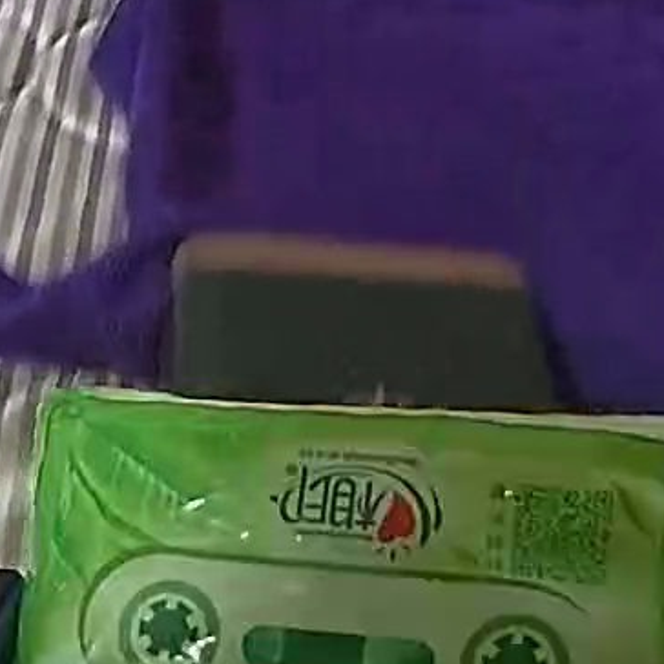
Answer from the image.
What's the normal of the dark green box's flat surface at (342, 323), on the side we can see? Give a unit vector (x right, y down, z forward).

(0.15, -0.63, -0.76)

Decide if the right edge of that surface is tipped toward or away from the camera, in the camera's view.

Away.

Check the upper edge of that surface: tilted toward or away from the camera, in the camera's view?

Away.

